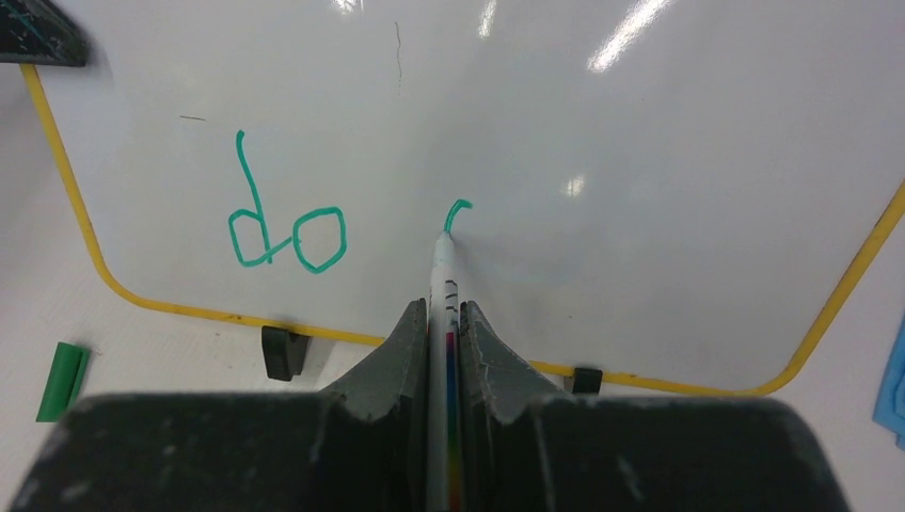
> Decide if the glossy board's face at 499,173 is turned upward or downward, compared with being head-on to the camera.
down
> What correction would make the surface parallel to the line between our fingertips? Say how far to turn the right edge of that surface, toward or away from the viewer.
turn it 8° away from the viewer
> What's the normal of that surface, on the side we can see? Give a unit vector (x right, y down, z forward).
[-0.14, 0.49, -0.86]
